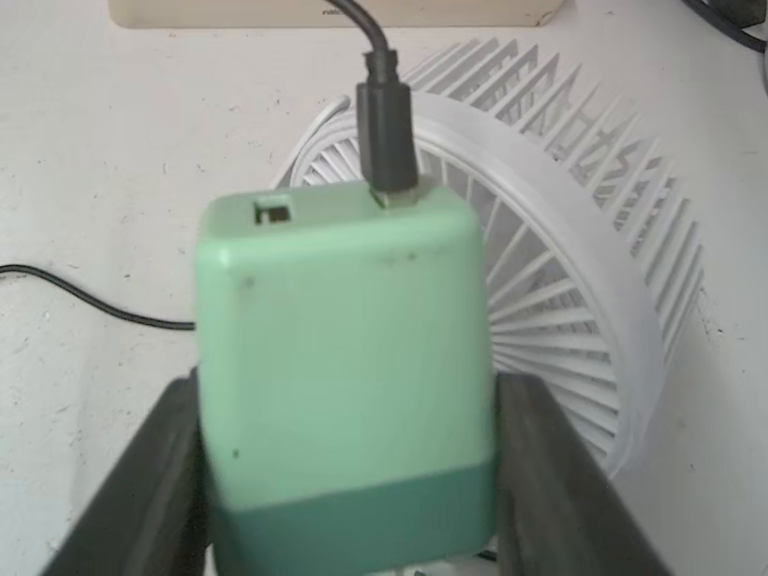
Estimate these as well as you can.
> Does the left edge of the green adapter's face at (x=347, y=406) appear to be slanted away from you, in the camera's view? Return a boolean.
False
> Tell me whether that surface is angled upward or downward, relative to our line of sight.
Down
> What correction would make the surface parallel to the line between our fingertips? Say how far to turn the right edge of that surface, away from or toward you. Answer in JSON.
{"turn": "toward", "degrees": 7}
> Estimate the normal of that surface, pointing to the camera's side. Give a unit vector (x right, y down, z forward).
x=0.23, y=0.26, z=-0.94
